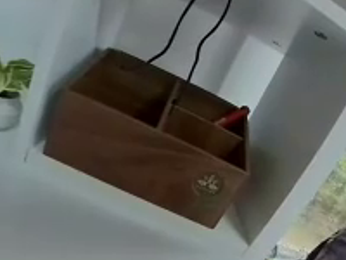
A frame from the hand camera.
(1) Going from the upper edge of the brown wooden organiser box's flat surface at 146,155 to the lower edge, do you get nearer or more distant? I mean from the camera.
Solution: More distant
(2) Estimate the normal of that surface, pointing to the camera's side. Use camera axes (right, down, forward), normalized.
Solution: [-0.02, 0.23, -0.97]
